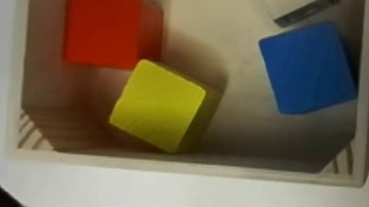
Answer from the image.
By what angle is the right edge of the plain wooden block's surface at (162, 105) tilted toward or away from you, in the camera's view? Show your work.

Normal (right, down, forward): [-0.17, 0.03, -0.99]
Result: 11° toward

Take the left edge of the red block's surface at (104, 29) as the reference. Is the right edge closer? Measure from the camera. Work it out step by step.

Normal (right, down, forward): [-0.24, 0.03, -0.97]
Result: yes

